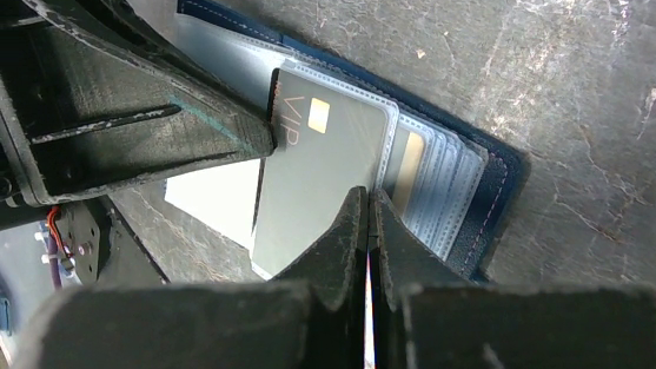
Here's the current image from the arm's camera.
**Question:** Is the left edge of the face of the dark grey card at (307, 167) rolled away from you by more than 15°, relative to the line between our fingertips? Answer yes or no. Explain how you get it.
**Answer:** Normal (right, down, forward): (-0.65, 0.27, -0.71)
Line between the fingertips: (1.00, -0.01, -0.09)
Result: yes

